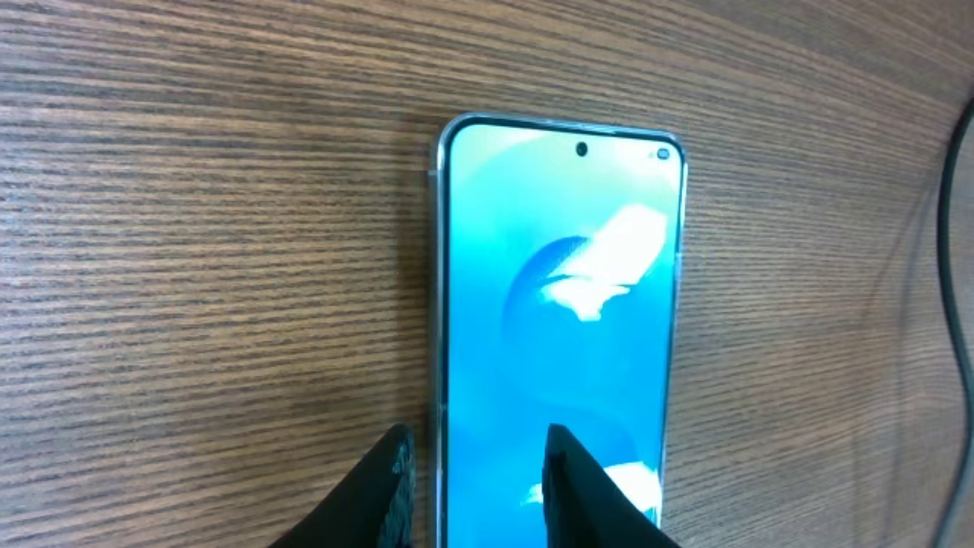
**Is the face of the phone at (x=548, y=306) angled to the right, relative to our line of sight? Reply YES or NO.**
YES

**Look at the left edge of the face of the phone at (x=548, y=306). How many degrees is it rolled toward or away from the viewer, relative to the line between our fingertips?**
Toward by 27°

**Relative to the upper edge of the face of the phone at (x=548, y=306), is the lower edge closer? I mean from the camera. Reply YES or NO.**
NO

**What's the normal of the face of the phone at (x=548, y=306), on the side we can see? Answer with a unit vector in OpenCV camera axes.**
x=0.45, y=0.13, z=-0.88

